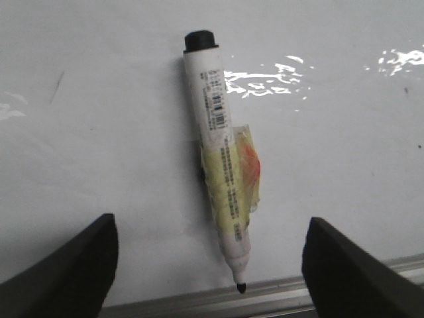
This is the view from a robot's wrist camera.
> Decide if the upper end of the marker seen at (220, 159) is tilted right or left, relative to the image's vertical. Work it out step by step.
Ends: upper (196, 31); lower (244, 292)
Result: left
